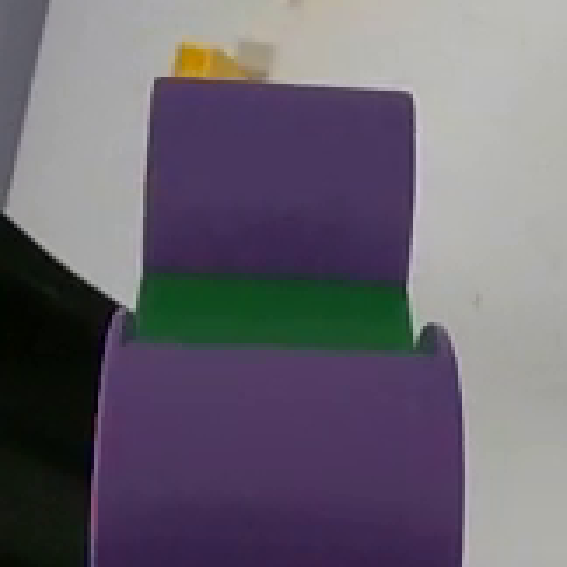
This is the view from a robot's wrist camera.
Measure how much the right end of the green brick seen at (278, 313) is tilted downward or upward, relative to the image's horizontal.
3 degrees down
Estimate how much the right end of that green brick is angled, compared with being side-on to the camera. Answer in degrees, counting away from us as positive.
1
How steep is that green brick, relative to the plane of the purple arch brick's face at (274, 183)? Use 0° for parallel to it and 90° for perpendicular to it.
3 degrees
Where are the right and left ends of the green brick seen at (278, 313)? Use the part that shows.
(416, 320) and (139, 305)
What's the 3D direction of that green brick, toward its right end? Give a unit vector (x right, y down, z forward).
[1.00, 0.05, 0.02]
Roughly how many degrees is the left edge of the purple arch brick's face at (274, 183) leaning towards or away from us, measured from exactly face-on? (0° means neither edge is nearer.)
6 degrees towards
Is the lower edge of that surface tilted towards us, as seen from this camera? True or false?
True
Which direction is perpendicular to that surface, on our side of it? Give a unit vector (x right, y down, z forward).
[0.09, -0.31, -0.95]
